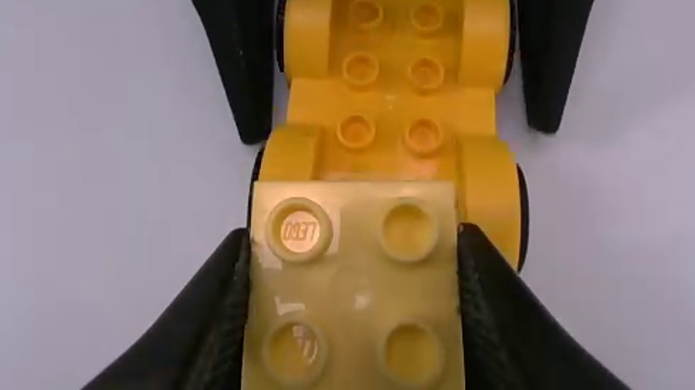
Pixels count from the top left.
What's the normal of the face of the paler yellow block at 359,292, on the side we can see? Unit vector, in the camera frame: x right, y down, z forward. x=-0.04, y=-0.10, z=-0.99
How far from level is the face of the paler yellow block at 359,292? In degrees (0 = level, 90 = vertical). 7°
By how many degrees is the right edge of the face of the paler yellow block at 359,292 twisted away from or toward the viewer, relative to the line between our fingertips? toward the viewer by 1°
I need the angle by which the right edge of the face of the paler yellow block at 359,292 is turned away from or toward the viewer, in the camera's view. toward the viewer by 1°
